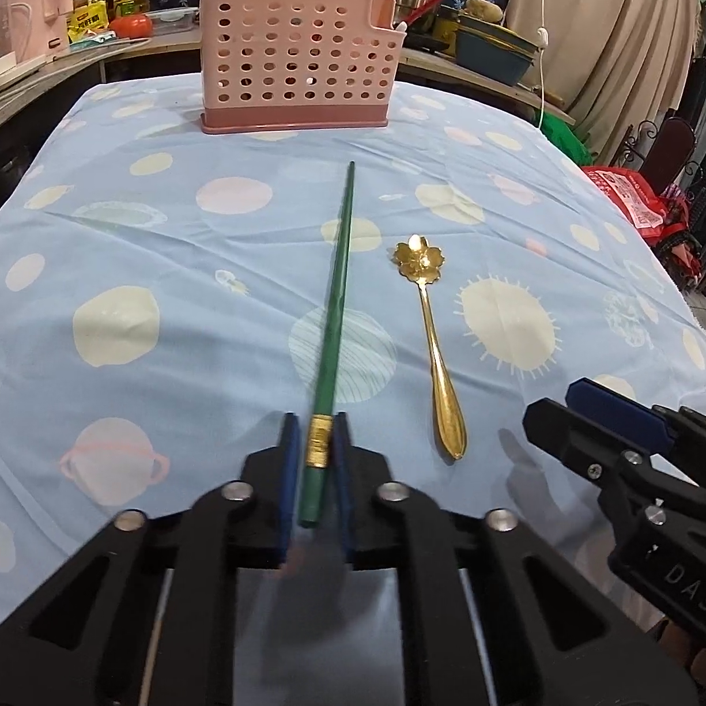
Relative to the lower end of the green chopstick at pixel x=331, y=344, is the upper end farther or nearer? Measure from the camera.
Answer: farther
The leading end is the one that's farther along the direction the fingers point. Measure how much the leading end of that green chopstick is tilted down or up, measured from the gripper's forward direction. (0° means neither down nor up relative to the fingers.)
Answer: 38° up
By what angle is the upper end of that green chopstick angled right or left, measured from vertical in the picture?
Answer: 7° right
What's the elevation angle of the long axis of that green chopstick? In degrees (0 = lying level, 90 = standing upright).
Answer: 1°
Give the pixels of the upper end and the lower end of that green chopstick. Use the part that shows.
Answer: x=351, y=161 and x=307, y=527
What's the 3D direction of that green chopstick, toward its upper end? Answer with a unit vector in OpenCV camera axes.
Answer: x=0.06, y=-0.83, z=0.56
